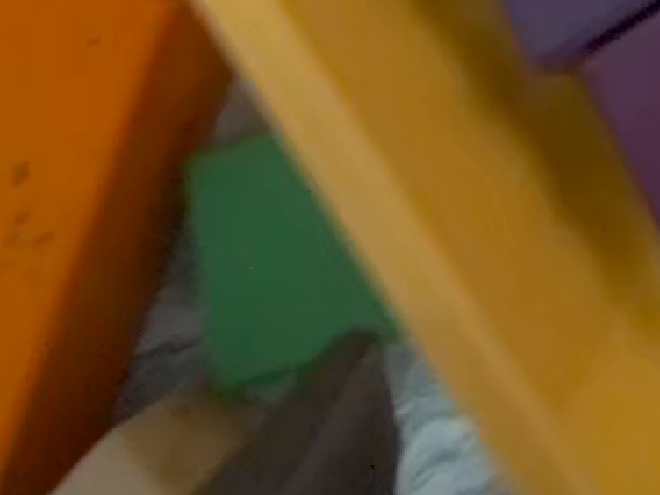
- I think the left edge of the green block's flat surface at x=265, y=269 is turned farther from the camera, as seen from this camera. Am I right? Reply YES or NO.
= YES
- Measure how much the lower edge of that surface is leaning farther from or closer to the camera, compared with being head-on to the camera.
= Farther from the camera by 7°
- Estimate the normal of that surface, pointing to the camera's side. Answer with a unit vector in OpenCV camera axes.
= (-0.29, 0.10, -0.95)
